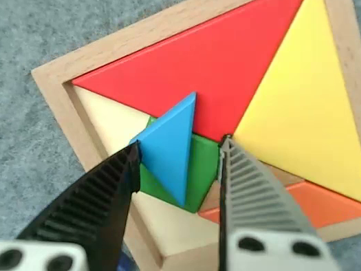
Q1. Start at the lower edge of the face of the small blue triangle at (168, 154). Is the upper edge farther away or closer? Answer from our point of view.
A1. Closer.

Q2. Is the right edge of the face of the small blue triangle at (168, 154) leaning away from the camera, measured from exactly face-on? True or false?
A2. False.

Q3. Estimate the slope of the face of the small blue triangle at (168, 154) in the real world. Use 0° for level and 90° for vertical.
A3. 10 degrees.

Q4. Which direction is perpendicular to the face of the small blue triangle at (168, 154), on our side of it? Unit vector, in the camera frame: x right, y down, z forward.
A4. (-0.22, 0.39, -0.89)

